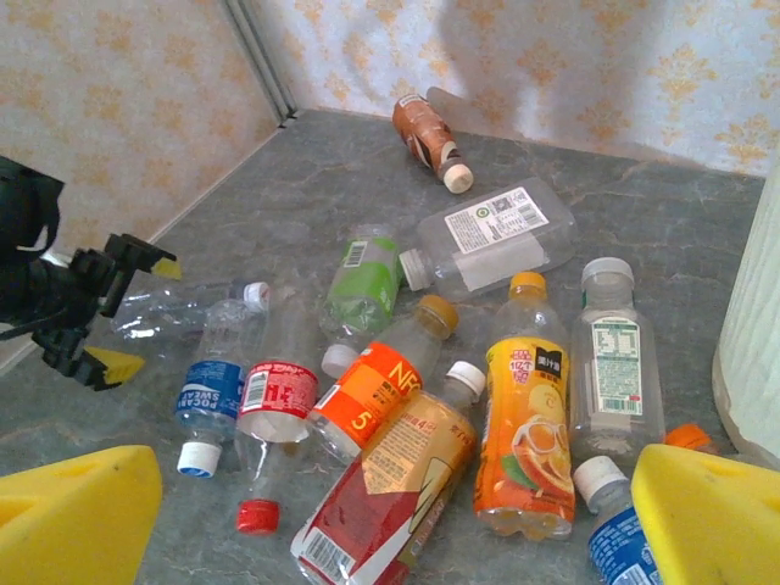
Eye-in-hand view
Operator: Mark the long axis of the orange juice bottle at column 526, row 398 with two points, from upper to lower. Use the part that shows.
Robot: column 525, row 272 and column 527, row 538
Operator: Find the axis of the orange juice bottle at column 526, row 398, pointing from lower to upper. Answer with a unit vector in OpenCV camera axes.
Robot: x=0.17, y=-0.77, z=0.62
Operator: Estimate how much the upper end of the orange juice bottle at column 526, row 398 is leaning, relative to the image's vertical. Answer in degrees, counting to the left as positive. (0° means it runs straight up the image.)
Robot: 1
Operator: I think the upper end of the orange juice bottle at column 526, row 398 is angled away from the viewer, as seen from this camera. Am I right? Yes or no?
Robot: yes
